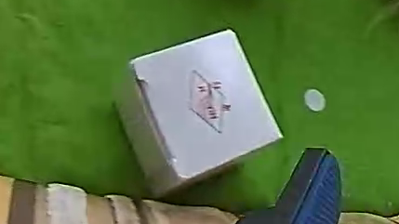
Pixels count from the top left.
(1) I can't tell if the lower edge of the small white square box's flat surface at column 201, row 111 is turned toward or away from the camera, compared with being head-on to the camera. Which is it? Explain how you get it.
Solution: Normal (right, down, forward): (0.31, -0.30, -0.90)
Result: Toward.
